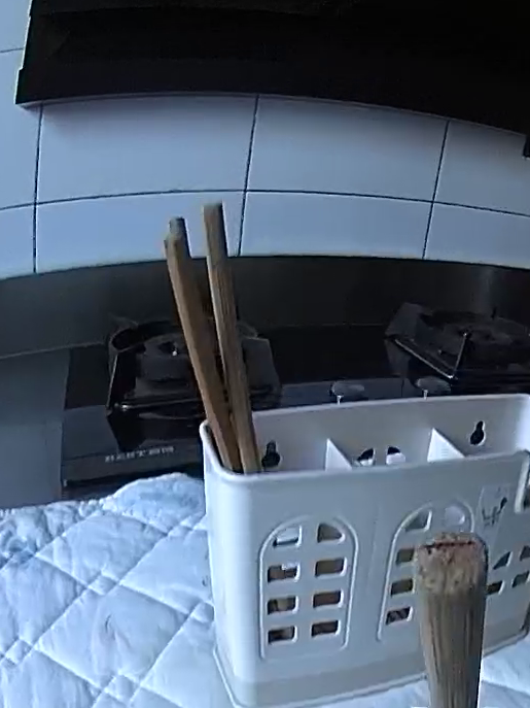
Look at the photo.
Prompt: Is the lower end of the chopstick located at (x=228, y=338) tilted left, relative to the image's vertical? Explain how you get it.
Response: Ends: lower (x=253, y=473); upper (x=211, y=202)
Result: nope

